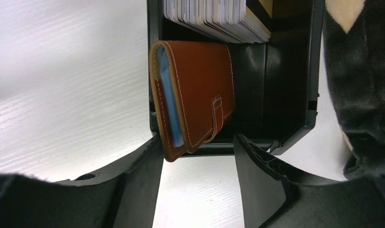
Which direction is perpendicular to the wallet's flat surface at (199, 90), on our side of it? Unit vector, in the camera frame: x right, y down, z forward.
(0.82, -0.06, -0.56)
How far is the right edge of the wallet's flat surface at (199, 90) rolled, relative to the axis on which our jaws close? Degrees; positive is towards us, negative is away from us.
-58
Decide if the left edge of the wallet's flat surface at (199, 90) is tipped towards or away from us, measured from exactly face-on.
Towards
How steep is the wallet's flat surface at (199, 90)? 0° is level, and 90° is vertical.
55 degrees
